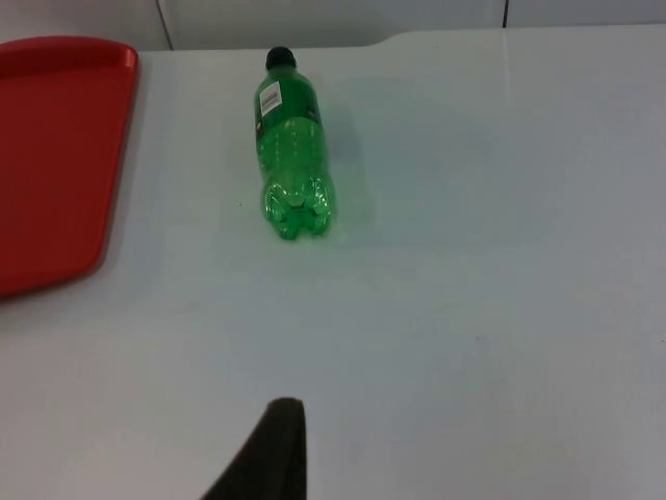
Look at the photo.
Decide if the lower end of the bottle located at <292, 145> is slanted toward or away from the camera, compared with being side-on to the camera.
toward
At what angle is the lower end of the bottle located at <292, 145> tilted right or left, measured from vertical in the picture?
right by 6 degrees
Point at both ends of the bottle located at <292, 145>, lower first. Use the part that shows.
<302, 238> and <280, 46>
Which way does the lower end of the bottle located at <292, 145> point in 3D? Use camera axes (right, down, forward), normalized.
(0.12, 0.81, -0.57)
